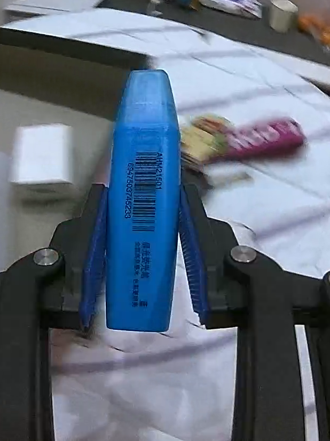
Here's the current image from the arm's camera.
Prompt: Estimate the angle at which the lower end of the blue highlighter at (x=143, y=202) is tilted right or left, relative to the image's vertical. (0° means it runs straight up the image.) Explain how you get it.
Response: Ends: lower (x=141, y=332); upper (x=144, y=70)
Result: Left by 1°

